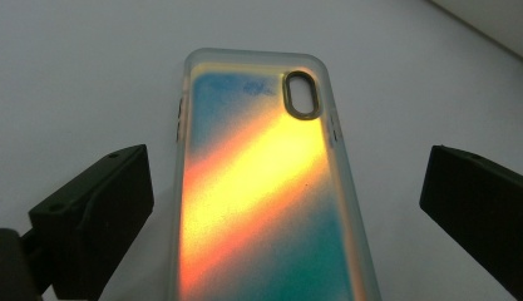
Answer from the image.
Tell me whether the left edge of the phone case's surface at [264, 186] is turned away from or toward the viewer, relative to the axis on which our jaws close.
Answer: toward the viewer
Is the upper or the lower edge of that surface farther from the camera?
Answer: the upper edge
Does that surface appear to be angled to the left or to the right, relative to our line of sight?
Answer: to the right
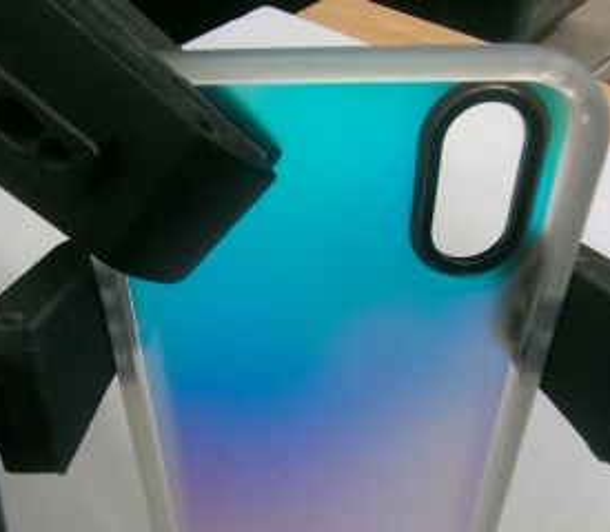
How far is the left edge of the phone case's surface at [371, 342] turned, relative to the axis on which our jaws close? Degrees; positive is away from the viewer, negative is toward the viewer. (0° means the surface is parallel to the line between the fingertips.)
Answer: 2
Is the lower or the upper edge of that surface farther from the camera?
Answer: the lower edge
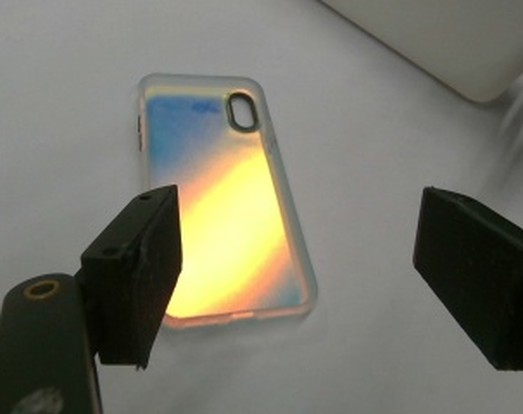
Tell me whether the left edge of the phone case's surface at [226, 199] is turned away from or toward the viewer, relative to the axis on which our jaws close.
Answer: toward the viewer
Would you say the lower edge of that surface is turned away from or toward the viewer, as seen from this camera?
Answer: toward the viewer
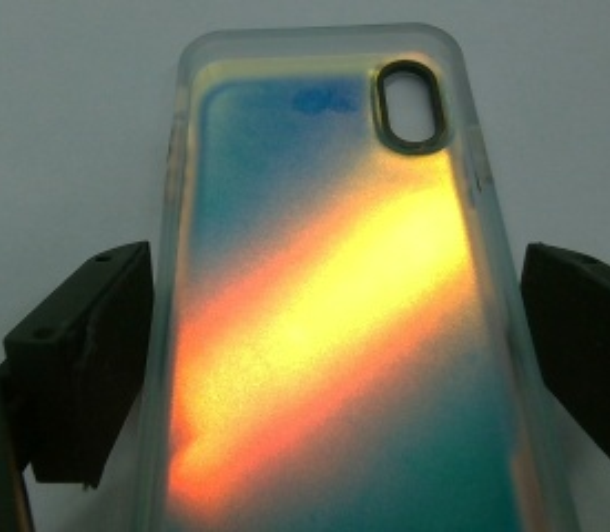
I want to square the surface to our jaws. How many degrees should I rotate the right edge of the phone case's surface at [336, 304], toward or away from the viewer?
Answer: 0°
